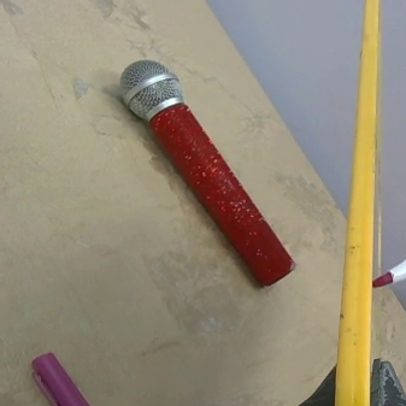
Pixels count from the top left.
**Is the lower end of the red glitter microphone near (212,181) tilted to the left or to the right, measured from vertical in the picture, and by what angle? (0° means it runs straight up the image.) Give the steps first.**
Ends: lower (280,279); upper (132,63)
Result: Right by 34 degrees.

